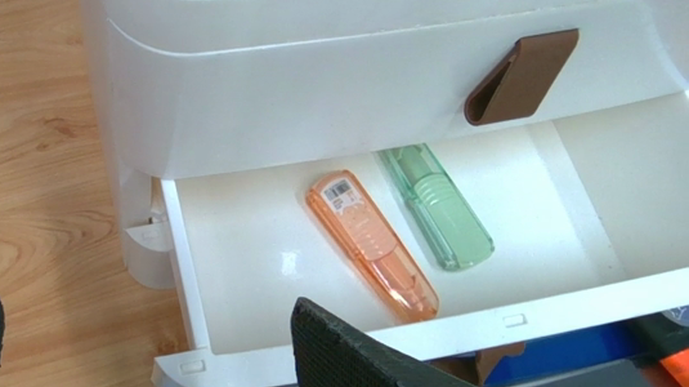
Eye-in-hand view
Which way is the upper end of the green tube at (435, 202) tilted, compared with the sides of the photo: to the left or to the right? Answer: Left
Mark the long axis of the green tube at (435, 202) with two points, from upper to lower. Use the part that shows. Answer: (398, 142) and (474, 265)
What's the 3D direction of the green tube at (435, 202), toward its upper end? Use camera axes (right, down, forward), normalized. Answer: [-0.48, -0.86, 0.19]
